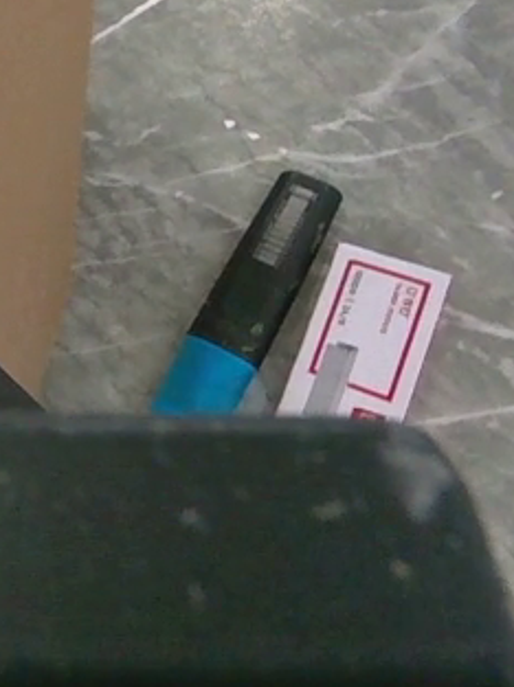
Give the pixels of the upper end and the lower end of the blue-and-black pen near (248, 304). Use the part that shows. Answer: (314, 178) and (183, 428)
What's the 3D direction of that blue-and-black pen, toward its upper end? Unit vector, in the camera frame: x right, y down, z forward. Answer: (0.45, -0.86, 0.25)
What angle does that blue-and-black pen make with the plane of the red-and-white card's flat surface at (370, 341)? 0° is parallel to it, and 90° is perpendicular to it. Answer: 3°
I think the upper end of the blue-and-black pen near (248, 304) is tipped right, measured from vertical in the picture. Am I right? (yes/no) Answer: Yes
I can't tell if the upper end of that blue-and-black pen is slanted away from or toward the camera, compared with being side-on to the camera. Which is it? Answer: Away from the camera
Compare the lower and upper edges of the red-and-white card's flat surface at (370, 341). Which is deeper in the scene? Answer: The upper edge
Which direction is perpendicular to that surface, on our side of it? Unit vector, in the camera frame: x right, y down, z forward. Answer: (-0.05, -0.25, -0.97)
